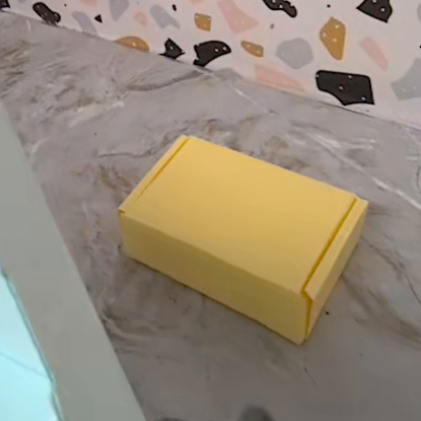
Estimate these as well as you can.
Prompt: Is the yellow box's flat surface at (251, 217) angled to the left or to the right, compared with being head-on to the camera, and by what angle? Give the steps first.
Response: Normal (right, down, forward): x=-0.03, y=-0.71, z=-0.70
Result: 0 deg.

